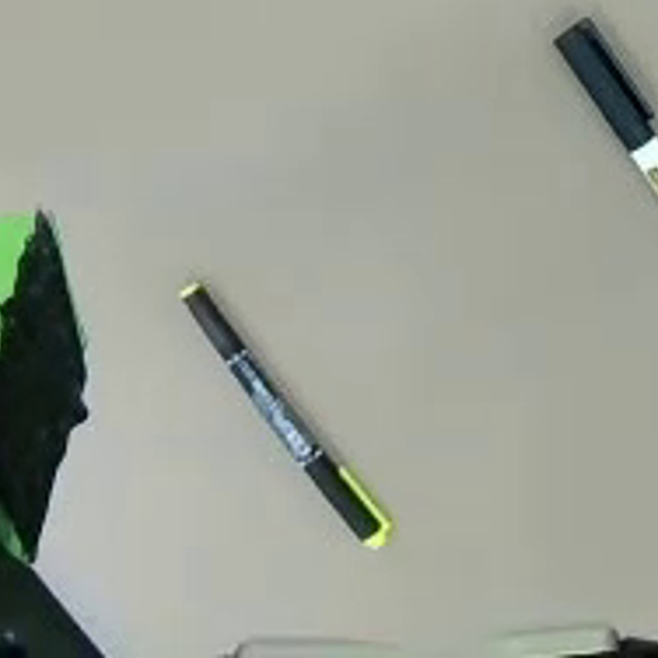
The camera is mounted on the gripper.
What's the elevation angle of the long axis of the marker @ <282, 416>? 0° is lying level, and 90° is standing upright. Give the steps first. Ends: upper <184, 286>; lower <383, 543>
Axis, lower to upper (right, down, forward): [-0.59, -0.80, -0.11]
Up: [-0.29, 0.34, -0.90]
Result: 0°.
